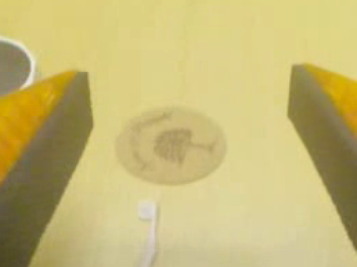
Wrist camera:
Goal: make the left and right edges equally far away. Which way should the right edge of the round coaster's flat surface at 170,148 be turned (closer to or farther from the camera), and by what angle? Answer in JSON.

{"turn": "closer", "degrees": 1}

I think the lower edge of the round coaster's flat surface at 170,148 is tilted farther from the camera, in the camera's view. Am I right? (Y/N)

N

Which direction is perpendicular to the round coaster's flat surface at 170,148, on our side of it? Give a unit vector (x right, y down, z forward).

(0.03, -0.48, -0.87)

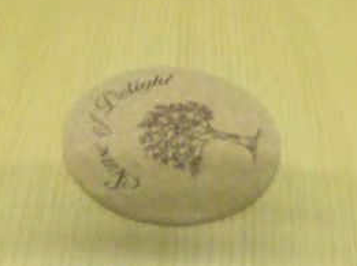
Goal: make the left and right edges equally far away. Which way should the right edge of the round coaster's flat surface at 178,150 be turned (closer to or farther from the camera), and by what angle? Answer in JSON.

{"turn": "closer", "degrees": 7}

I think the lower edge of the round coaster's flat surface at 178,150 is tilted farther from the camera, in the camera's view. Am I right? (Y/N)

N

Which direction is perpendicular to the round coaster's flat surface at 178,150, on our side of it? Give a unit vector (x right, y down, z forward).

(0.09, -0.63, -0.77)

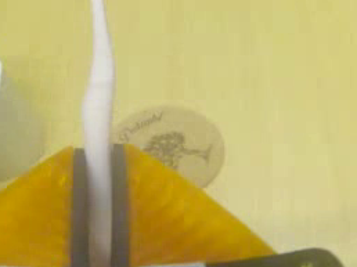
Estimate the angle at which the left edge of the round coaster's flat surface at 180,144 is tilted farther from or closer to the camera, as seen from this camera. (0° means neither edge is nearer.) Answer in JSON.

{"direction": "farther", "degrees": 2}

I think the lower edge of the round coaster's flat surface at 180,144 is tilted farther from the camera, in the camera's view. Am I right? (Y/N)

N

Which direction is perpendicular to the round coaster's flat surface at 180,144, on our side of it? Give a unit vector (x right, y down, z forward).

(-0.04, -0.47, -0.88)

